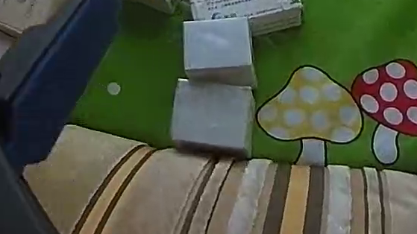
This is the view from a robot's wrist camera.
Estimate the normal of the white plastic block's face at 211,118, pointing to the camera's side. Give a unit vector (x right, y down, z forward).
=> x=-0.13, y=-0.28, z=-0.95
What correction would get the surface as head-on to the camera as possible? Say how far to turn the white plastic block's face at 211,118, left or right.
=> Turn it 7 deg right.
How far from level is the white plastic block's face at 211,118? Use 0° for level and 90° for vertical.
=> 3 deg.
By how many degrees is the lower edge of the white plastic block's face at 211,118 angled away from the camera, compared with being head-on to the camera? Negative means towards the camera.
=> -16
